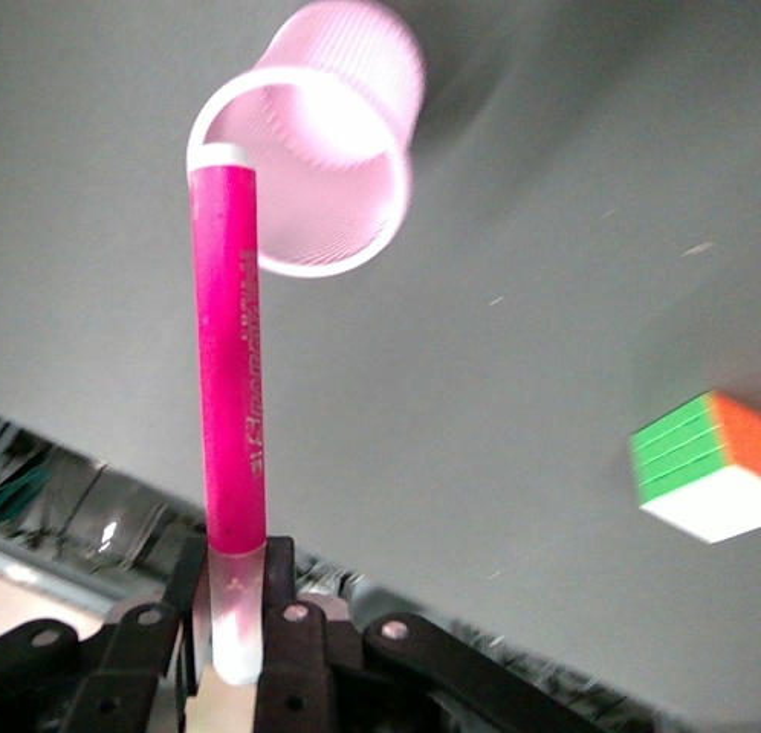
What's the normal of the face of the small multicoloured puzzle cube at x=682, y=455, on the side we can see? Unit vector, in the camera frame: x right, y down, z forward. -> x=-0.86, y=-0.42, z=-0.28
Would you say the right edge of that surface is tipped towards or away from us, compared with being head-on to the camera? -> towards
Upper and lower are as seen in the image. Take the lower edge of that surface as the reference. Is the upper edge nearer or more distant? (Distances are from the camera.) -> more distant
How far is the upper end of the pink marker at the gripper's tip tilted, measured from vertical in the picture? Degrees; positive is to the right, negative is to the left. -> -3
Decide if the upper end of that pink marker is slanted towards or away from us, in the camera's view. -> towards
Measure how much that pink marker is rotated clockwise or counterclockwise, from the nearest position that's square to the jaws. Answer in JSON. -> {"direction": "CCW", "degrees": 1}
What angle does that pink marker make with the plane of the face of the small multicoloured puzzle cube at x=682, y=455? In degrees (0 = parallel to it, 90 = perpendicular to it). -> 28°
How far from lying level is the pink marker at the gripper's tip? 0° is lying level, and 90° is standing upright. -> 36°
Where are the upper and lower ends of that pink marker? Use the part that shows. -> x=219, y=144 and x=243, y=683
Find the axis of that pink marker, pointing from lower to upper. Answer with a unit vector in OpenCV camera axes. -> x=0.00, y=-0.99, z=-0.17
